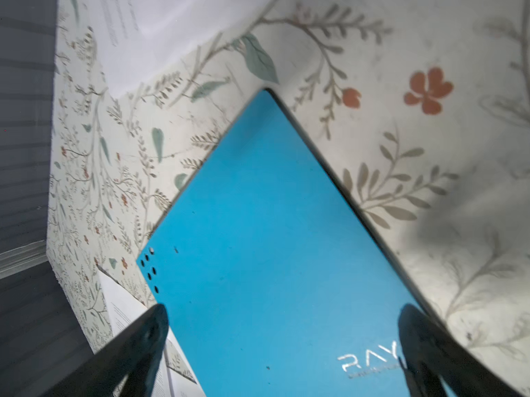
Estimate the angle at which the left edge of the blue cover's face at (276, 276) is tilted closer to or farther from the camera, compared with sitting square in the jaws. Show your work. Normal (right, down, forward): (-0.55, 0.25, -0.80)
Line between the fingertips: (1.00, 0.00, -0.07)
Result: Farther from the camera by 30°.
